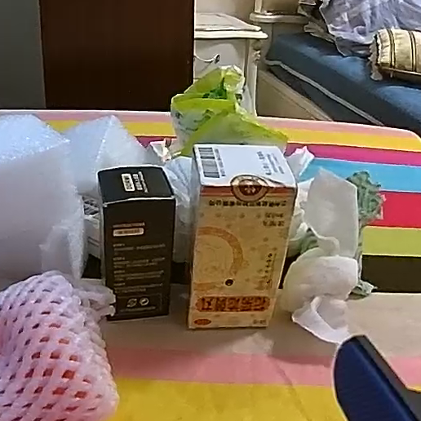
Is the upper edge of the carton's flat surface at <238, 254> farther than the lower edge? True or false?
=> false
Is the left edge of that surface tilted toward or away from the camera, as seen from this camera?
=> toward the camera
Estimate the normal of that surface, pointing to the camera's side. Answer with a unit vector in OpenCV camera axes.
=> [0.13, 0.51, -0.85]
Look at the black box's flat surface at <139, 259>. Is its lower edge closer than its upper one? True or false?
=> false
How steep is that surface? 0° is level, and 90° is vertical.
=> 89°
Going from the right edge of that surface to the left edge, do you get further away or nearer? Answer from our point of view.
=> nearer
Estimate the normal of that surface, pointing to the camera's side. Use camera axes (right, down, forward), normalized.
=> [0.24, 0.50, -0.83]
